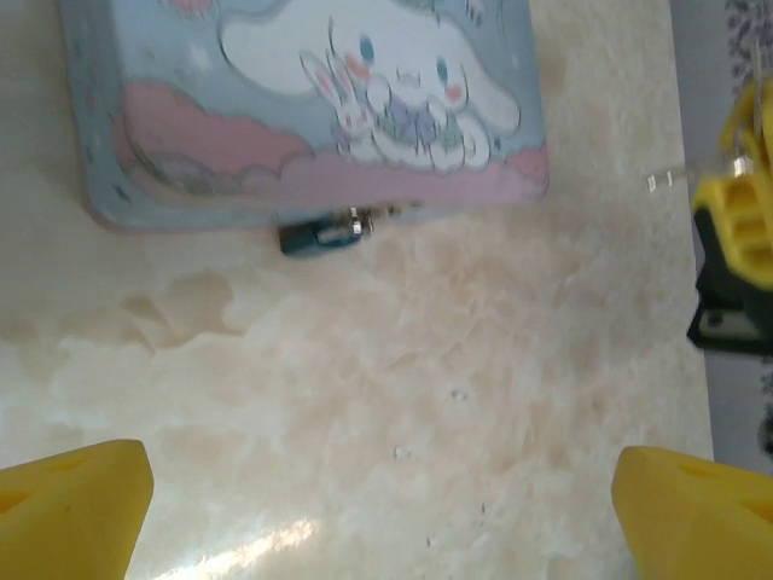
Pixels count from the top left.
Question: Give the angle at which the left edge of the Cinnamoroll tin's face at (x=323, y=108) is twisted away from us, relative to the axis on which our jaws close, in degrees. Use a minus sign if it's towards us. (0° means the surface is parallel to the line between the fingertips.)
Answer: -40

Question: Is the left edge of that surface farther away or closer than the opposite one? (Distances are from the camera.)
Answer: closer

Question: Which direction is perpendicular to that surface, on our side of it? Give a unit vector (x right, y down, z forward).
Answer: (0.65, -0.06, -0.75)

